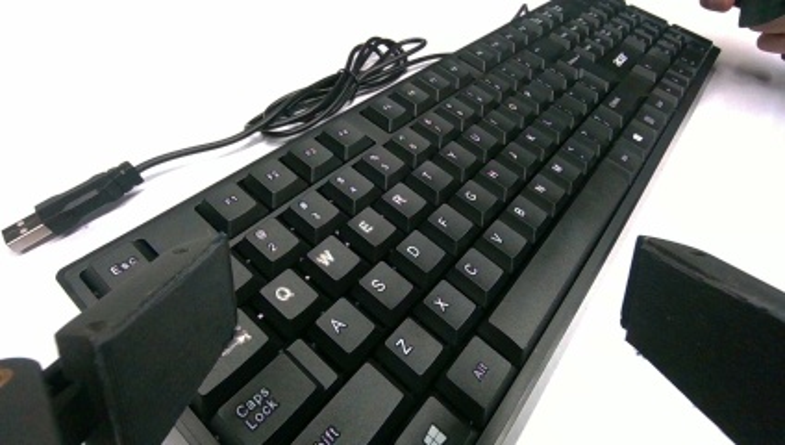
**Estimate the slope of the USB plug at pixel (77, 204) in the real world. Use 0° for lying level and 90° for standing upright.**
8°

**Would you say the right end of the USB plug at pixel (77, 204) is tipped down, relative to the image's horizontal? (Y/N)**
N

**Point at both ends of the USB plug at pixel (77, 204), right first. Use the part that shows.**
(136, 169) and (7, 245)

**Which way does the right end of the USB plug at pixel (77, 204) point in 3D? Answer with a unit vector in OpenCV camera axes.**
(0.64, -0.61, 0.46)

